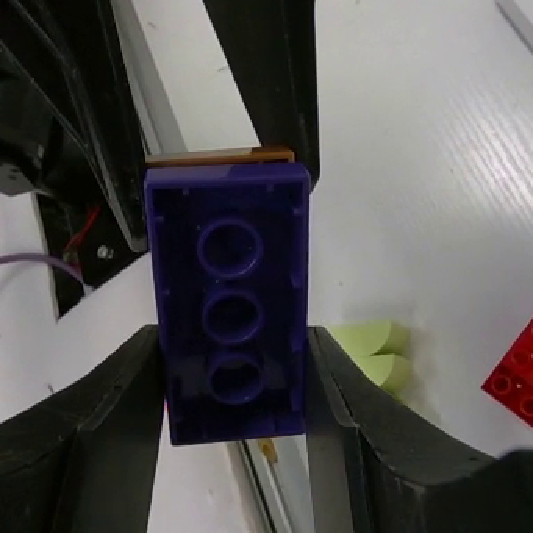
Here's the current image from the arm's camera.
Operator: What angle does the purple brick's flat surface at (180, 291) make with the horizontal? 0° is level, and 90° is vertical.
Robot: 53 degrees.
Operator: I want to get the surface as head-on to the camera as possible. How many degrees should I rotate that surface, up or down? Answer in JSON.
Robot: {"turn": "up", "degrees": 25}
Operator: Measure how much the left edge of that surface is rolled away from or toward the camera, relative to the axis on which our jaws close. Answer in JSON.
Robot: {"direction": "toward", "degrees": 6}
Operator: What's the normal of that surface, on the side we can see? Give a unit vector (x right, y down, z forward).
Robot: (0.11, 0.39, -0.91)
